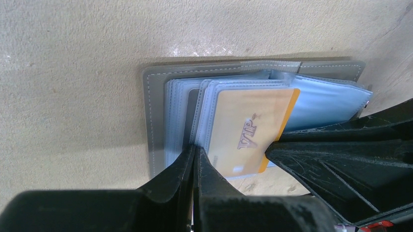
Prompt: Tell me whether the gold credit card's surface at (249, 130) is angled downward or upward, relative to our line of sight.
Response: Down.

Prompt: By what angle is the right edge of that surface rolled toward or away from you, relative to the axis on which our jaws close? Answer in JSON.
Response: {"direction": "away", "degrees": 10}

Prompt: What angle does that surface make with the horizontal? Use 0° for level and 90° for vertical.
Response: 8°.

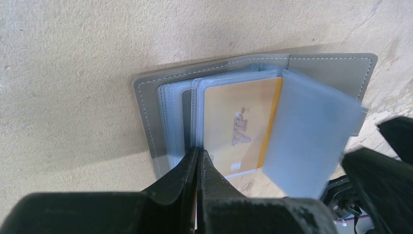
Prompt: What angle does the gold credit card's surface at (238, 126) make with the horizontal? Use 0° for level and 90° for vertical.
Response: 4°.

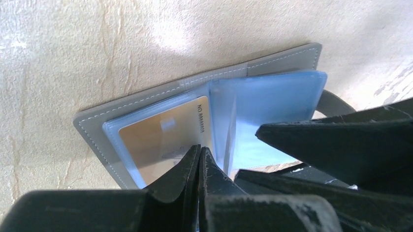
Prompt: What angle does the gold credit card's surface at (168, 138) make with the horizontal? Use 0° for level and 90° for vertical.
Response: 5°.

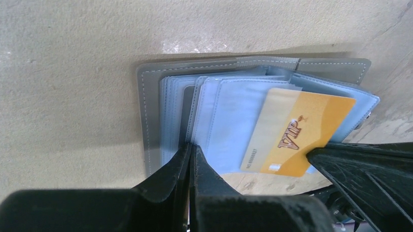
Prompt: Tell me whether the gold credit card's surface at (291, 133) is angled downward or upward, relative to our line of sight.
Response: Down.

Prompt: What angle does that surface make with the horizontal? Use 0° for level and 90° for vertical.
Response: 21°.

